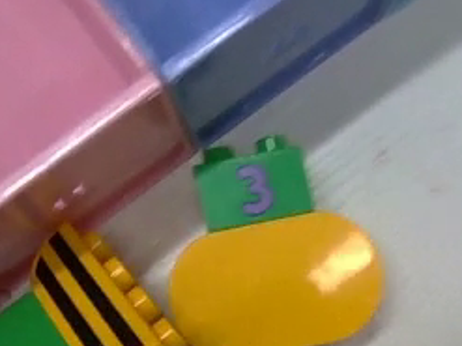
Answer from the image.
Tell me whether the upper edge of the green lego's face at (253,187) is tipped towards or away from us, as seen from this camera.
away
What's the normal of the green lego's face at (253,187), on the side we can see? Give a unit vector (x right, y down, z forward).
(-0.05, -0.18, -0.98)
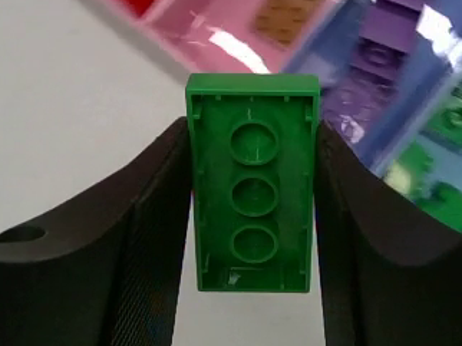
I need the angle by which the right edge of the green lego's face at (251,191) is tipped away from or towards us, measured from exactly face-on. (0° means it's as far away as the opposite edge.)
2 degrees towards
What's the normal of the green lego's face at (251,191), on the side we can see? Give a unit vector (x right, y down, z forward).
(-0.06, 0.51, -0.86)
